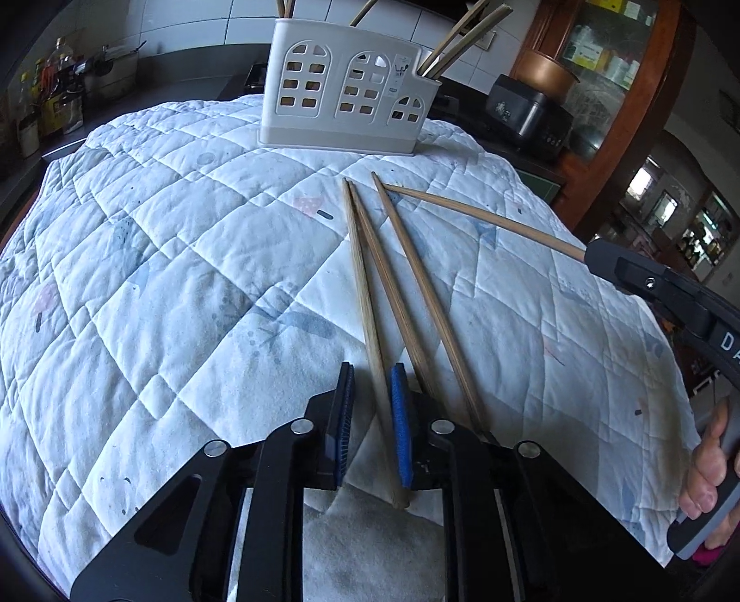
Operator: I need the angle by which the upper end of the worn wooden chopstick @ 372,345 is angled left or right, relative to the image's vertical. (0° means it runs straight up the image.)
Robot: 10 degrees left
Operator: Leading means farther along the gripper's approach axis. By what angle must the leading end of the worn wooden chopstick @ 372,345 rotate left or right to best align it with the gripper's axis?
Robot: turn it 10 degrees right
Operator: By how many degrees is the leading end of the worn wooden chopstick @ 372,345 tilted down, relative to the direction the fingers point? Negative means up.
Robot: -37
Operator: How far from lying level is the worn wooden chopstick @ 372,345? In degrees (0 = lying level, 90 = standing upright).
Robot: 0 degrees
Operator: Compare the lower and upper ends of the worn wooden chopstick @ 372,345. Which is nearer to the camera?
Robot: the lower end
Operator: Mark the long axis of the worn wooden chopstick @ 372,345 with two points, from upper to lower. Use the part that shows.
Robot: 345,179 and 401,509
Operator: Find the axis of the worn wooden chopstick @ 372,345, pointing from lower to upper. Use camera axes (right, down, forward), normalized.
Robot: [-0.14, -0.79, 0.60]
